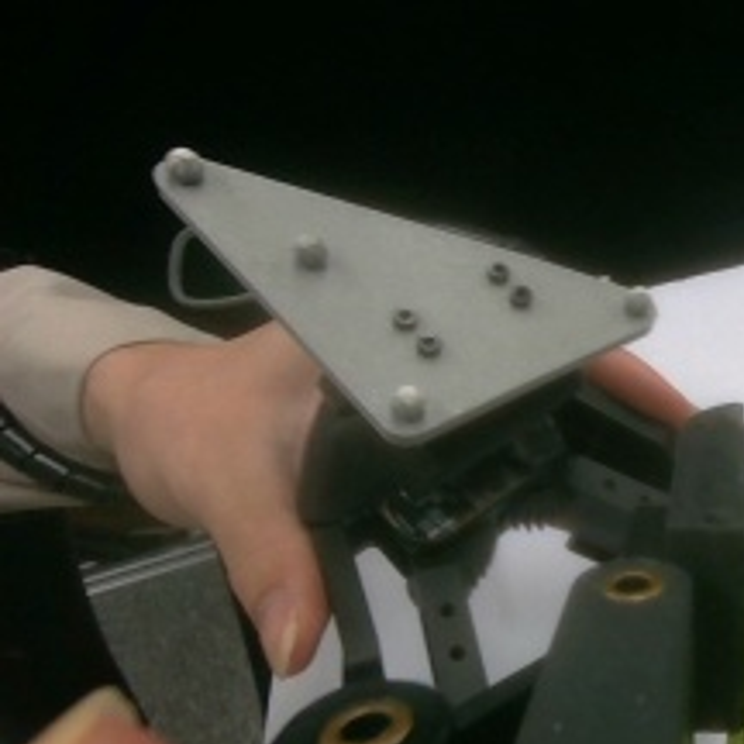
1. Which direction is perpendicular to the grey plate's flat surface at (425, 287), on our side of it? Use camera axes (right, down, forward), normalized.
(-0.06, -0.53, -0.84)
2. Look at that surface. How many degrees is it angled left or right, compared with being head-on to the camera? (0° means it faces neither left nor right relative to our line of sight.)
0°
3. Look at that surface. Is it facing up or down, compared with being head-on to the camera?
Up
